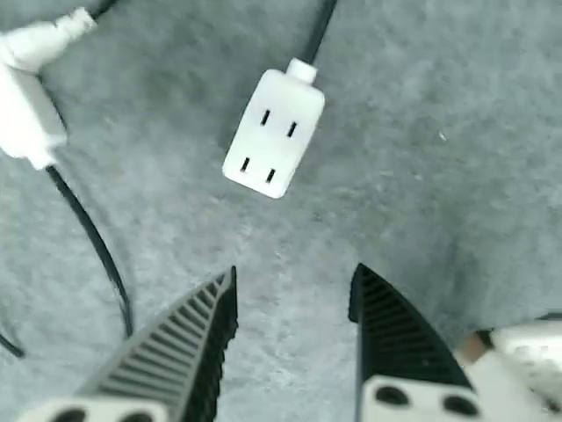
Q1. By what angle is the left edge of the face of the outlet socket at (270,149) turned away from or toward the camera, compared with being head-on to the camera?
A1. away by 6 degrees

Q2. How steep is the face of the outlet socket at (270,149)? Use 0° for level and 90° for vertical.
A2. 1 degree

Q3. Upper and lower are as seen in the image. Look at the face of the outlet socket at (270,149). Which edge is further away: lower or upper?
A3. lower

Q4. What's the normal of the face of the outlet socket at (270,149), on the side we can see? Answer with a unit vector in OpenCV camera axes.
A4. [-0.08, 0.29, -0.95]

